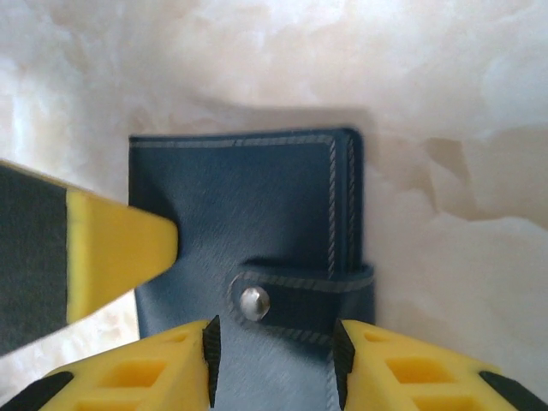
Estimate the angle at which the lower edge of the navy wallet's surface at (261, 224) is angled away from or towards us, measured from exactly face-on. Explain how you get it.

Normal (right, down, forward): x=-0.47, y=0.03, z=-0.88
Result: away by 6 degrees

